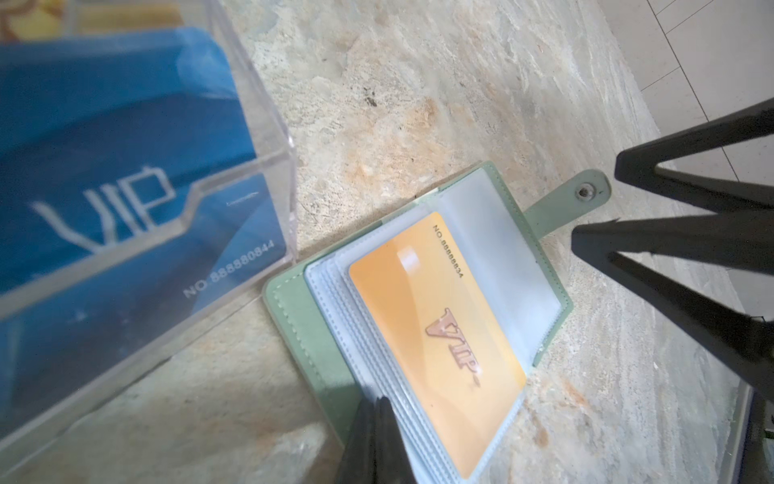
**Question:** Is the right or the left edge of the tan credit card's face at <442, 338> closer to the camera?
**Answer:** the left edge

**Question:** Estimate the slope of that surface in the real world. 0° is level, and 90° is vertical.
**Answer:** 1 deg

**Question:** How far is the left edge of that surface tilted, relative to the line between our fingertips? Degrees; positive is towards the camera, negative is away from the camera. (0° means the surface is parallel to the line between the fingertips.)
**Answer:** 27

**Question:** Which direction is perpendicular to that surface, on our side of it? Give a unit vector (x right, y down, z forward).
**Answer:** x=0.51, y=-0.30, z=-0.81

